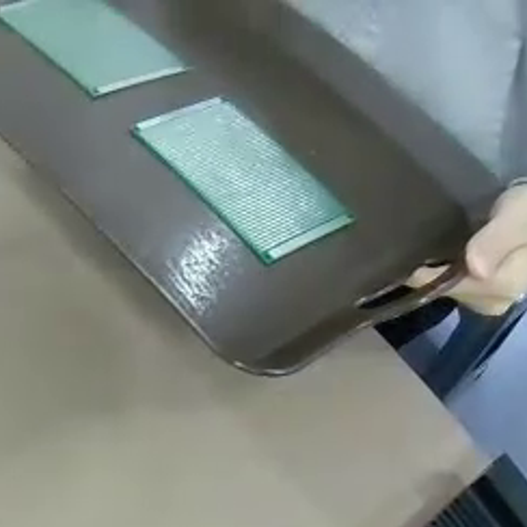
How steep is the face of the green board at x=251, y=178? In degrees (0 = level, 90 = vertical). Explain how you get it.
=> Normal (right, down, forward): x=0.33, y=-0.61, z=-0.72
Up: x=0.30, y=-0.60, z=-0.74
Result: 2 degrees
